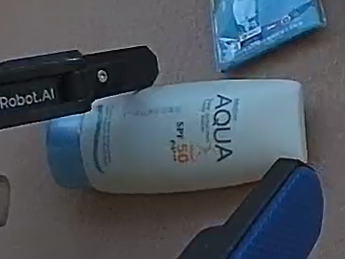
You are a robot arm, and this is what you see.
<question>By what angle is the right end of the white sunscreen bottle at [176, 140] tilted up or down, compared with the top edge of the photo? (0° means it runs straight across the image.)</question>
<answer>up by 9 degrees</answer>
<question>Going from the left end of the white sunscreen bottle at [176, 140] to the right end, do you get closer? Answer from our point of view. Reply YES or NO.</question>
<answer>YES</answer>
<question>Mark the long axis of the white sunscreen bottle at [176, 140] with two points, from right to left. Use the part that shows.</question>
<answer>[307, 118] and [47, 158]</answer>
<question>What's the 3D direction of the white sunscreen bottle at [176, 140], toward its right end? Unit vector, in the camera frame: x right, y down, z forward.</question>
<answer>(0.83, -0.15, -0.54)</answer>
